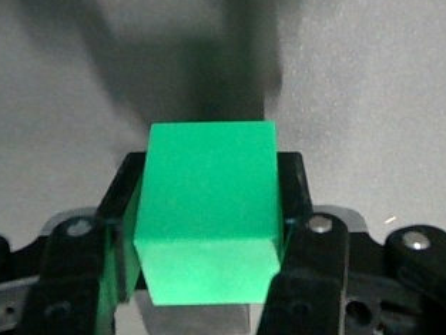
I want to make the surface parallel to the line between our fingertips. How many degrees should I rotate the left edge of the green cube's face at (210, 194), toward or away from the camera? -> 0°.
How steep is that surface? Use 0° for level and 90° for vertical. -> 86°.
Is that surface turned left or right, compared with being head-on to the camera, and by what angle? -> Left by 5°.
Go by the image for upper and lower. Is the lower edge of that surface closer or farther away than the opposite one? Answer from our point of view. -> Closer.
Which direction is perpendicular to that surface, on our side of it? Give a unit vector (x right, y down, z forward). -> (-0.05, -0.55, -0.83)
